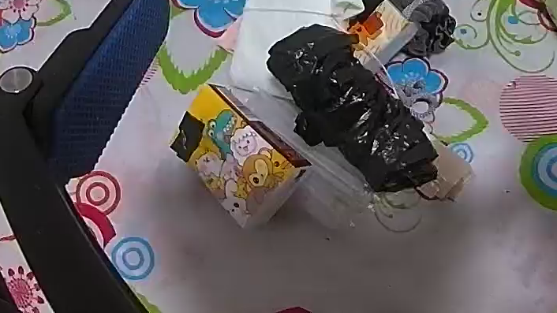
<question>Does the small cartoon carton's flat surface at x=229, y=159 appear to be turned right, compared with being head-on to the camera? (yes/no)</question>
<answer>no</answer>
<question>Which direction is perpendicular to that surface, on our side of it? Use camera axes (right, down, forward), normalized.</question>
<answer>(-0.56, 0.10, -0.82)</answer>
